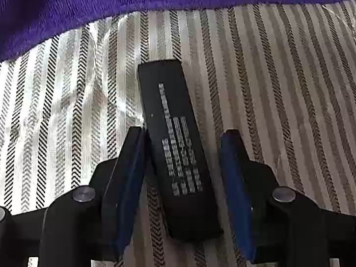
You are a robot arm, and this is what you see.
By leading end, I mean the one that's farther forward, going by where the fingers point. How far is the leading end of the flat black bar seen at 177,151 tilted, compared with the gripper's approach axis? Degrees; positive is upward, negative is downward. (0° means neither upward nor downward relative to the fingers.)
46

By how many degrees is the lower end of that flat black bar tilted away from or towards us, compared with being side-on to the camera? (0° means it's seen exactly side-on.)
towards us by 12°

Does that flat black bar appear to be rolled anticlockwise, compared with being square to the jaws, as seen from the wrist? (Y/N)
Y

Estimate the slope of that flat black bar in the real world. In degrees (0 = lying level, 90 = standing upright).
0°

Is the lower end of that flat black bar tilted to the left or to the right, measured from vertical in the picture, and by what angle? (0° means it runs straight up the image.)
to the right by 13°

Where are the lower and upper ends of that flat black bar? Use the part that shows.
198,242 and 158,59

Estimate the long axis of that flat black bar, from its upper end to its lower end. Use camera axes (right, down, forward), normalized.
[0.21, 0.95, -0.25]

